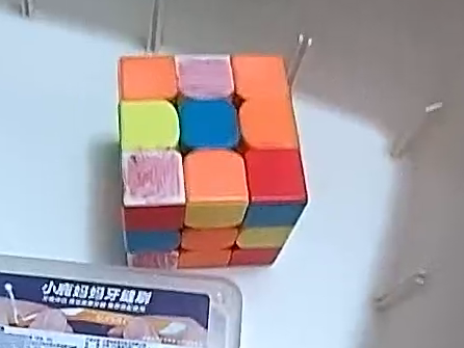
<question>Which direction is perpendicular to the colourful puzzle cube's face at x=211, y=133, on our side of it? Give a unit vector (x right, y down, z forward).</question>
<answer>[0.14, -0.47, -0.87]</answer>
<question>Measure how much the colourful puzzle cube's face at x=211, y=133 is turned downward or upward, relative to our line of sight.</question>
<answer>Up by 32°.</answer>
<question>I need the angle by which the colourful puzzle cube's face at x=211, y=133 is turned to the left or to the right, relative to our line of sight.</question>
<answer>Right by 7°.</answer>
